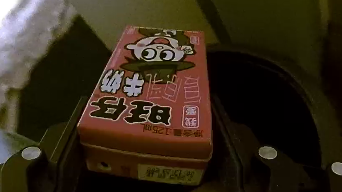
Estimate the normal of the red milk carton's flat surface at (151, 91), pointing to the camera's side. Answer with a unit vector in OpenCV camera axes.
[0.04, -0.74, -0.67]
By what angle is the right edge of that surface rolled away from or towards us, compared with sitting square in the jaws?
Towards by 1°.
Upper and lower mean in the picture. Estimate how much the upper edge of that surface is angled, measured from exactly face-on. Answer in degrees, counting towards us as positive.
-49
